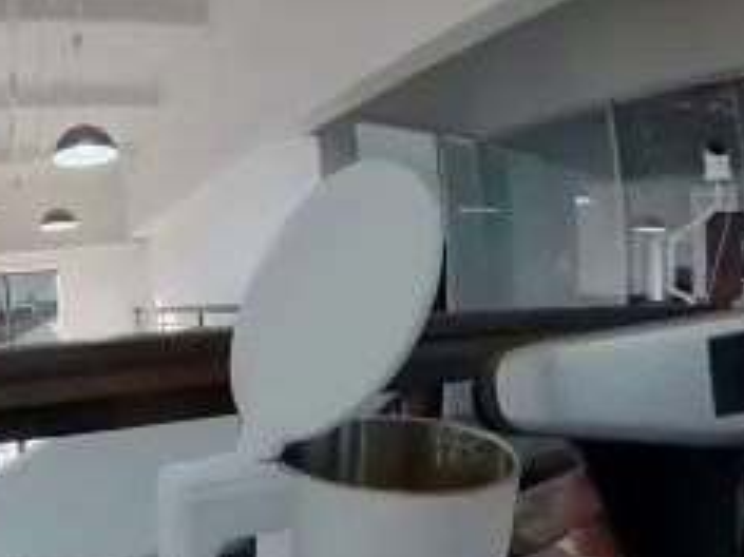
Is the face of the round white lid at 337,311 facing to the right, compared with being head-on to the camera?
no
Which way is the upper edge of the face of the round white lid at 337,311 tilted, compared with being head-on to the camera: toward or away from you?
away
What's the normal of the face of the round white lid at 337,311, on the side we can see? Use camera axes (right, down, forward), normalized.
[-0.68, -0.43, -0.59]
